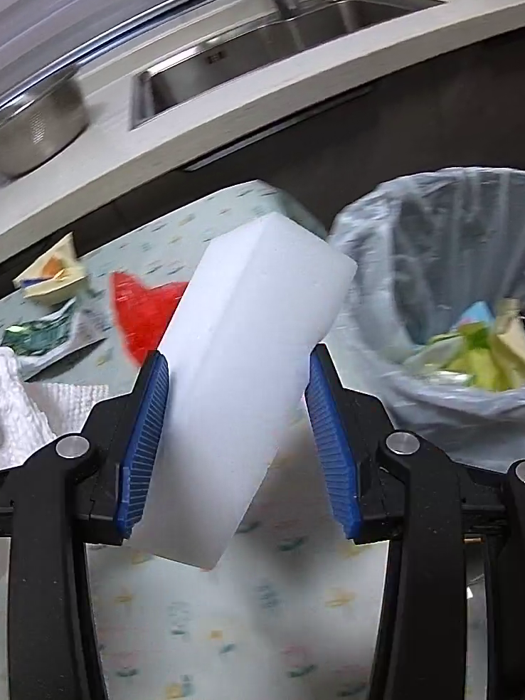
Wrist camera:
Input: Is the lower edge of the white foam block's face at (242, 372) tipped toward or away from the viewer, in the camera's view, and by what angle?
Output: away by 7 degrees
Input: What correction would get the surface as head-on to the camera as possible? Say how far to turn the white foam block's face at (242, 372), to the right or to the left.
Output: turn it left by 9 degrees
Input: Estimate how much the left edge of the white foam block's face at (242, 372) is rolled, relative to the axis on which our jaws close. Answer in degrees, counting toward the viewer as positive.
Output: 8
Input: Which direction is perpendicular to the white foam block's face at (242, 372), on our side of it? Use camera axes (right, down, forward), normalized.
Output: (0.20, 0.07, -0.98)
